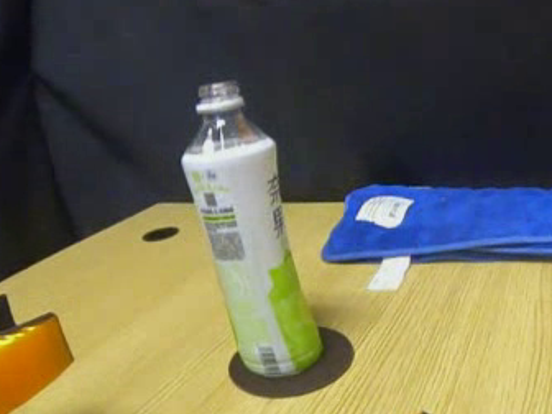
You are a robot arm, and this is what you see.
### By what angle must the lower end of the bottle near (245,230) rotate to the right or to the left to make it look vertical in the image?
turn it 14° to the left

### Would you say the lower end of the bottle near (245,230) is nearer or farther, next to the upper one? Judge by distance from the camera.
farther

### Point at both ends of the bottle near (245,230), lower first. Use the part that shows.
(289,375) and (218,82)

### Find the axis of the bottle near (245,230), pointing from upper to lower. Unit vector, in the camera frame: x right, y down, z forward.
(0.18, 0.95, 0.25)

